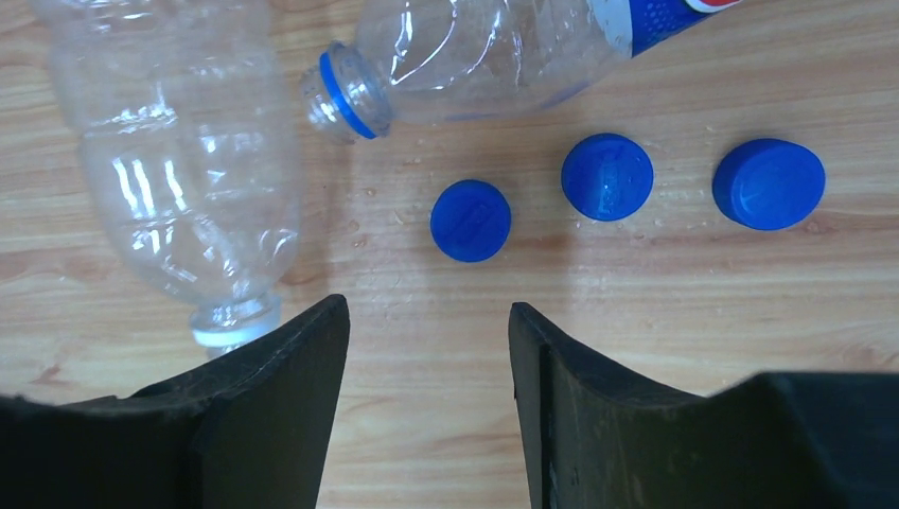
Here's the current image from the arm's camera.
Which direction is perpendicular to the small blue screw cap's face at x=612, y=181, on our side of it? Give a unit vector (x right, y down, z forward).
(-0.16, 0.30, -0.94)
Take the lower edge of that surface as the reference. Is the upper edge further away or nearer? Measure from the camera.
nearer
